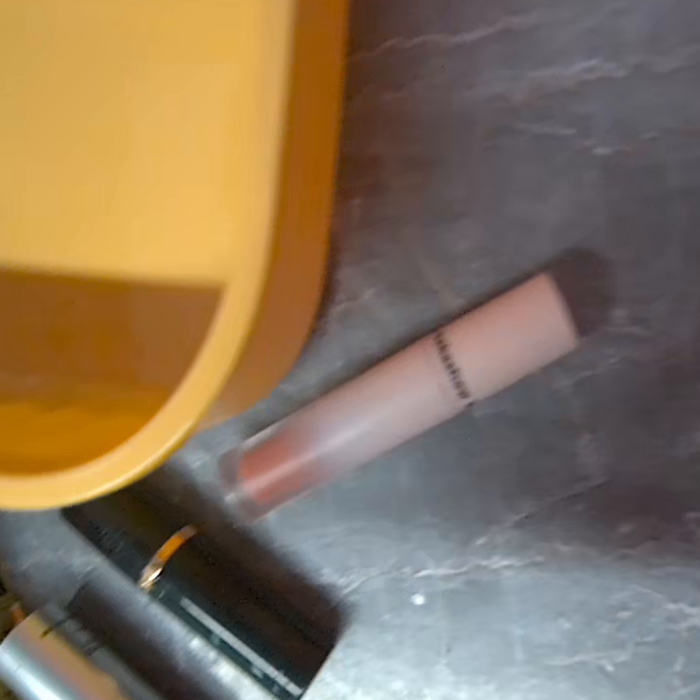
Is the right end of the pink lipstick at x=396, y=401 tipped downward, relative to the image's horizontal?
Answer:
nope
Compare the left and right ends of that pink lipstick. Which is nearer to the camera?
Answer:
right
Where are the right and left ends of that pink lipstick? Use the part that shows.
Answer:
x=568, y=307 and x=226, y=493
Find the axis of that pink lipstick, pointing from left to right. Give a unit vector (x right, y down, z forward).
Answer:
x=0.85, y=-0.46, z=-0.27
